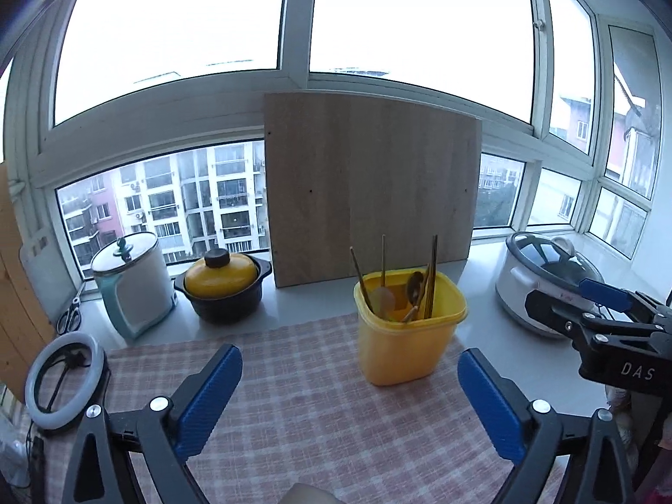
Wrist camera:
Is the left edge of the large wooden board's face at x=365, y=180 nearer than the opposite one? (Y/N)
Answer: Y
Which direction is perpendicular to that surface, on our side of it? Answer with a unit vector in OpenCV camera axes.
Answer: [0.30, 0.34, -0.89]
